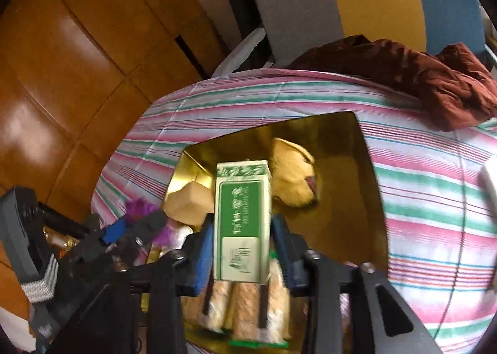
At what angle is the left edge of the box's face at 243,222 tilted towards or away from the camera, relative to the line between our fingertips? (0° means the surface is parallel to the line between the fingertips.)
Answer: away from the camera by 12°
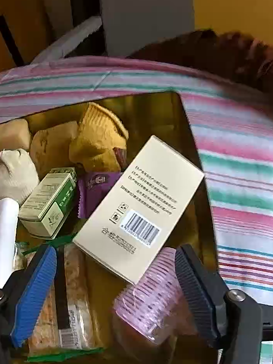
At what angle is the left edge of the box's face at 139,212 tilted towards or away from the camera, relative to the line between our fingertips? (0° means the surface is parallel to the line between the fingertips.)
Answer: towards the camera by 6°
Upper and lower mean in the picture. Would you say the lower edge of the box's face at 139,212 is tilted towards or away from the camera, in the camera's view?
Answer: towards the camera
